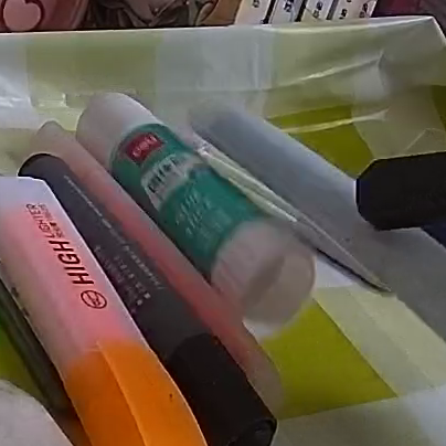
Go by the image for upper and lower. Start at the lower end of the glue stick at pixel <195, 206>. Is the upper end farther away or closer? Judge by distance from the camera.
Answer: farther away
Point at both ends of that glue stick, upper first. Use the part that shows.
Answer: <87, 105> and <296, 314>
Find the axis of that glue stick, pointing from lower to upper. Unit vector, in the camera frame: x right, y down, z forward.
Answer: (-0.61, -0.56, 0.57)
